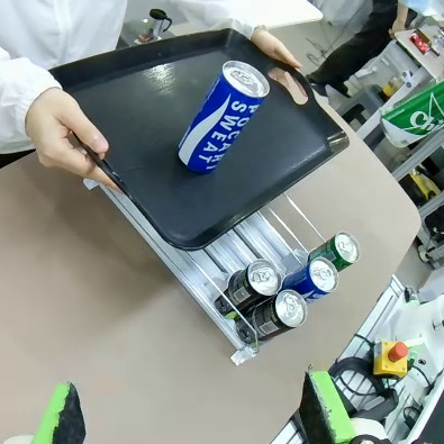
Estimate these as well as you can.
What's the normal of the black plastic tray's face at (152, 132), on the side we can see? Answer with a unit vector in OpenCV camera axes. x=0.39, y=-0.46, z=-0.80
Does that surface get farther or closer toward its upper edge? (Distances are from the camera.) Farther.
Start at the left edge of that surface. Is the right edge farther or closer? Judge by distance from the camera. Farther.
